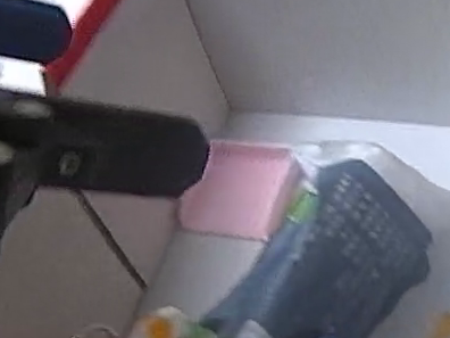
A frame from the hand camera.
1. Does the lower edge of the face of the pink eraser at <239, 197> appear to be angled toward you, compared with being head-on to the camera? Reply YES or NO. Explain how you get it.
Normal (right, down, forward): [-0.33, -0.63, -0.70]
Result: YES
